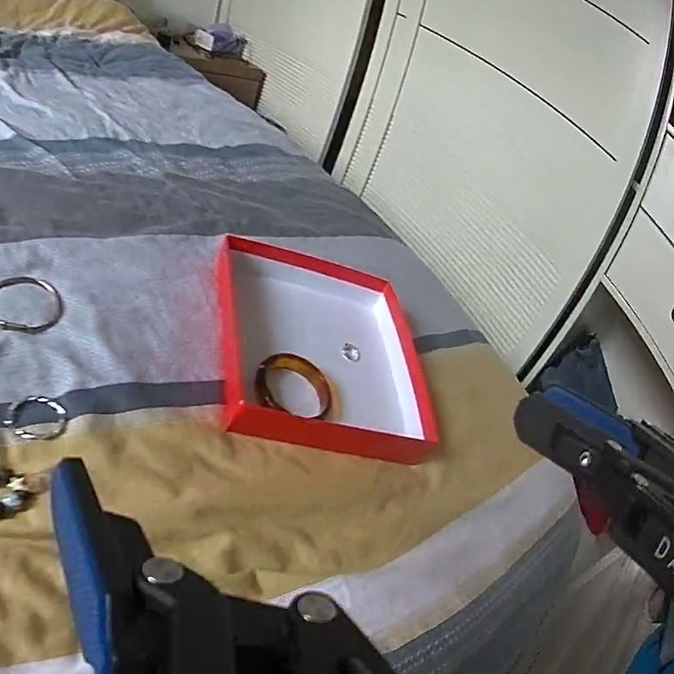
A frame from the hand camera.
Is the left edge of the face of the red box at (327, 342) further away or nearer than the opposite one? nearer
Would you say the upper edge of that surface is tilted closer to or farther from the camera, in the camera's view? farther from the camera
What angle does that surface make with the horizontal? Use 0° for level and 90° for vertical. 4°
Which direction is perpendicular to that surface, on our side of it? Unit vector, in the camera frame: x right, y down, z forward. [0.51, -0.64, -0.57]
